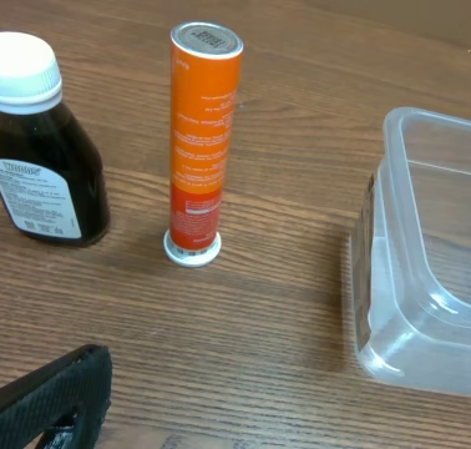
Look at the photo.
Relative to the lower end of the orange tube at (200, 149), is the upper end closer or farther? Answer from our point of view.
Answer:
Closer.
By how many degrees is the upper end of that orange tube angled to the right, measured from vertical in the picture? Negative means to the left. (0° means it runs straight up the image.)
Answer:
5
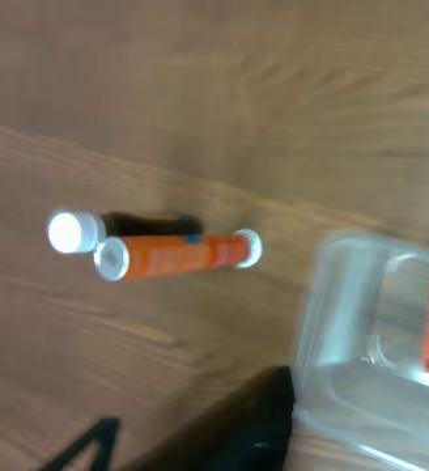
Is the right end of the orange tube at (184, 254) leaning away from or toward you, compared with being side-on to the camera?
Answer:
Away from me.
